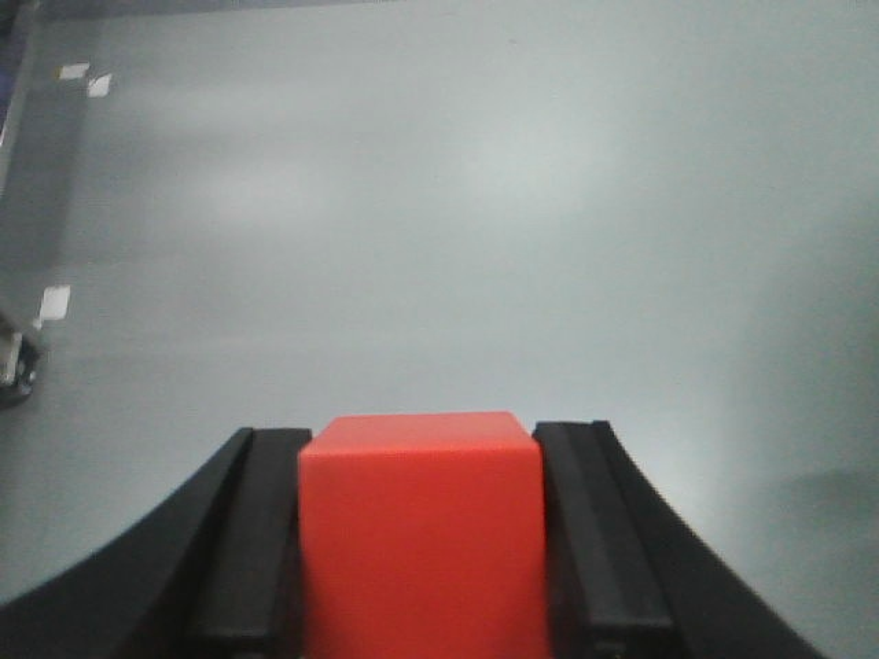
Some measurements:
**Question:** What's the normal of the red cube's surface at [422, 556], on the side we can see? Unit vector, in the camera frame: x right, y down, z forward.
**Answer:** [0.06, 0.09, -0.99]

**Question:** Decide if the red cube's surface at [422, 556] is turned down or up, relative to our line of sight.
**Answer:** down

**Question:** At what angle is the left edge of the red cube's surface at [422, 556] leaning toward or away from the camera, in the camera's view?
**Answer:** 2° toward the camera

